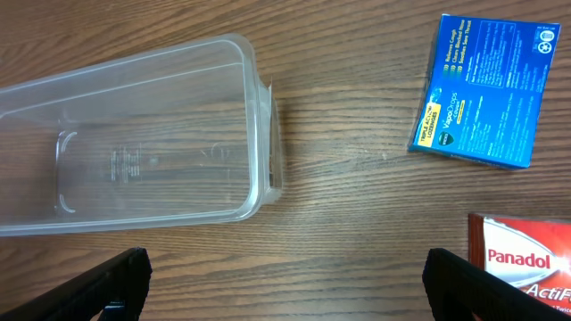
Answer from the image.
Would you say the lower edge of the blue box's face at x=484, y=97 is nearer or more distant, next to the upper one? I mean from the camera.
nearer
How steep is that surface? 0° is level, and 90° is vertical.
1°
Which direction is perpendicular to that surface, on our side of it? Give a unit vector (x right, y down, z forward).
[-0.26, -0.13, -0.96]
